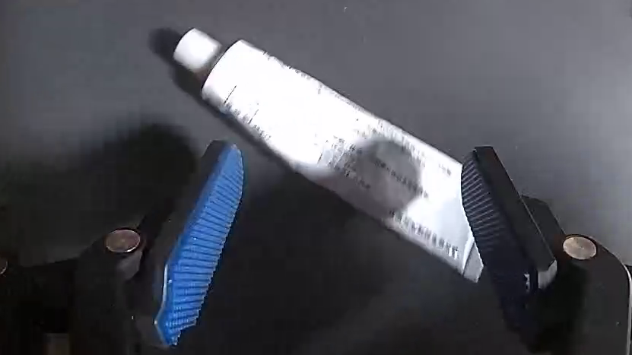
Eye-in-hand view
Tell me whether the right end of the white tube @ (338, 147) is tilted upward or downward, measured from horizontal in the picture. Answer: Downward.
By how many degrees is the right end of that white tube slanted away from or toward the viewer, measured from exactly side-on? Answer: 6 deg away from the viewer.
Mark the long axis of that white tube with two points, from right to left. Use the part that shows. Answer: (497, 250) and (184, 35)
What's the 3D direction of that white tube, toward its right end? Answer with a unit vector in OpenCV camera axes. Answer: (0.82, 0.57, 0.08)
